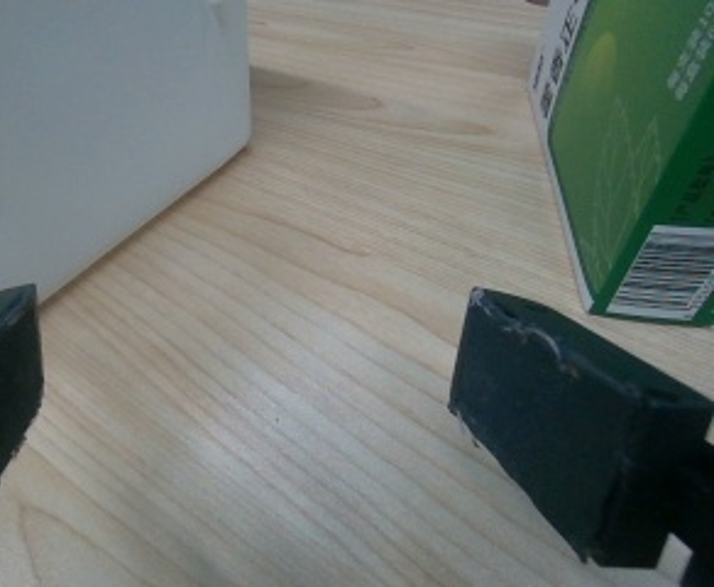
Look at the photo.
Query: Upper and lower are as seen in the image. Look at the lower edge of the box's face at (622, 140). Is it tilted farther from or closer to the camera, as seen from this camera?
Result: Closer.
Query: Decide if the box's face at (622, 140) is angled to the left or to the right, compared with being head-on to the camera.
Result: Left.
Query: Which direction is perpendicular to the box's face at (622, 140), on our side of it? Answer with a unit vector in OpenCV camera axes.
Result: (-1.00, -0.09, 0.02)
